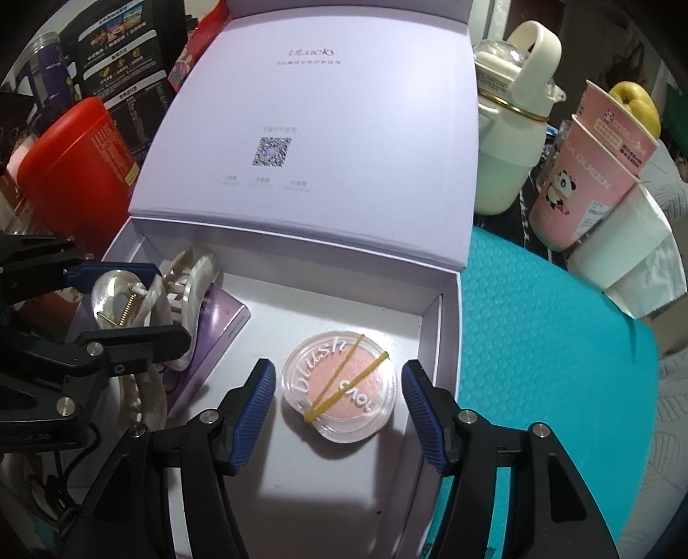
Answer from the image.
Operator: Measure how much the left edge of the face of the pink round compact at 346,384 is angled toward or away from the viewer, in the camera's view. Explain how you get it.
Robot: Normal (right, down, forward): (0.01, -0.40, -0.92)
Result: toward by 1°
